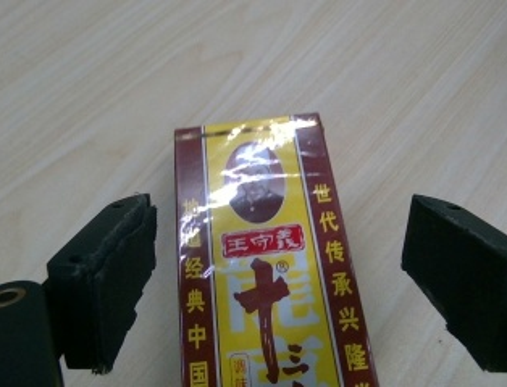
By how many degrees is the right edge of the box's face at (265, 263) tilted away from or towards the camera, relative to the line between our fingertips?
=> towards by 2°
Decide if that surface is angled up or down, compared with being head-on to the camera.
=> up
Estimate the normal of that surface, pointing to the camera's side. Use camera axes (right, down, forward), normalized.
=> x=-0.02, y=-0.38, z=-0.93
